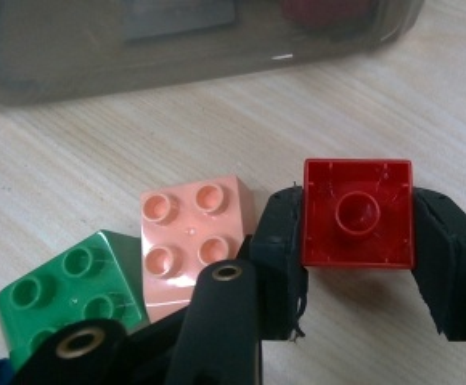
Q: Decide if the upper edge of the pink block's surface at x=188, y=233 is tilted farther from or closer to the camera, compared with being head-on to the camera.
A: Farther from the camera.
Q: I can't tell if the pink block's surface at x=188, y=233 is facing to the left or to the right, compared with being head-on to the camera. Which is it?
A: To the left.
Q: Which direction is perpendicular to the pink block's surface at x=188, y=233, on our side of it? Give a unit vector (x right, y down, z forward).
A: (-0.24, -0.26, -0.93)
